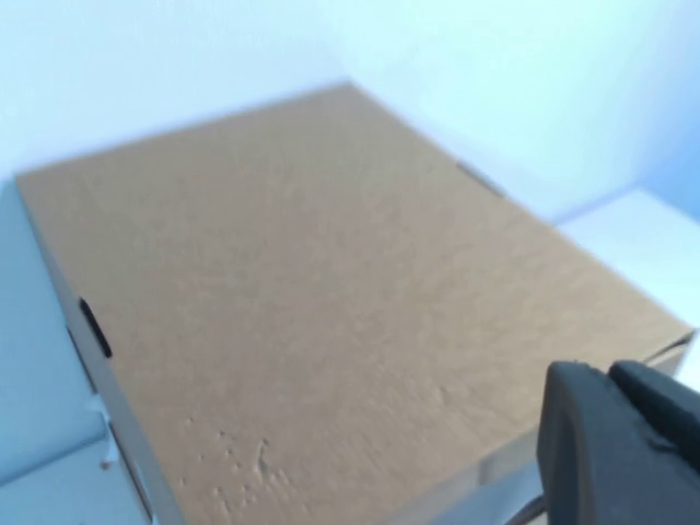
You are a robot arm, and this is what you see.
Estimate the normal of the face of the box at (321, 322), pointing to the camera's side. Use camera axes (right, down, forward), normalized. (0.03, -0.74, -0.67)
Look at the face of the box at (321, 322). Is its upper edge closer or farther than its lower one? Farther
